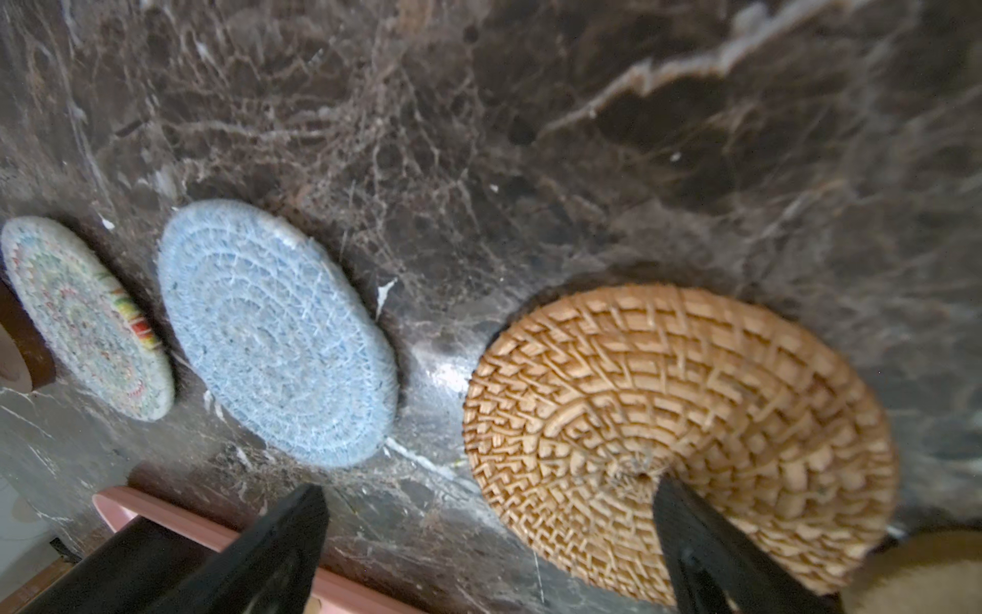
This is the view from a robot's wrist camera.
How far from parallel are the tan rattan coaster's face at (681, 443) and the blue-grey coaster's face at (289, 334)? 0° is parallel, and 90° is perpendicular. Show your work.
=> Normal (right, down, forward): (-0.33, 0.39, -0.86)
Other normal: (-0.33, 0.42, -0.85)
Result: 2°
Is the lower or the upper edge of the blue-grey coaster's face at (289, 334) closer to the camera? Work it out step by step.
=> Normal (right, down, forward): (-0.33, 0.42, -0.85)
Result: the upper edge
